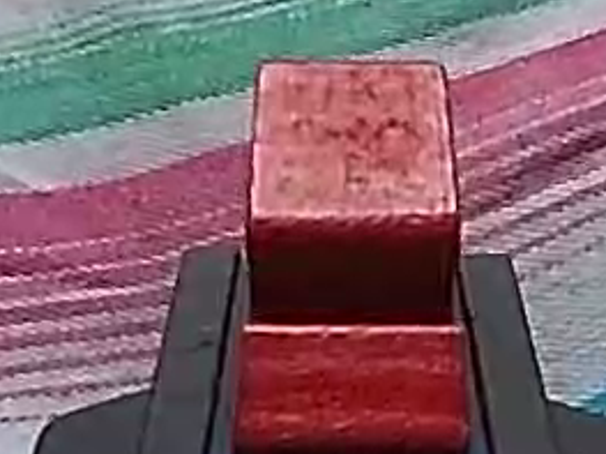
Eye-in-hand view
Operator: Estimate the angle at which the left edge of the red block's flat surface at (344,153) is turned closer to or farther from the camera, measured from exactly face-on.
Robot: 1 degree farther from the camera
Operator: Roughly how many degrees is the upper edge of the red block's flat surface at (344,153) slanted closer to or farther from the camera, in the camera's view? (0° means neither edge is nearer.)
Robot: 44 degrees farther from the camera
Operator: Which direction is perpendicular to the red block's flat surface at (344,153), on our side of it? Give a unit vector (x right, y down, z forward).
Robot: [-0.03, -0.66, -0.75]
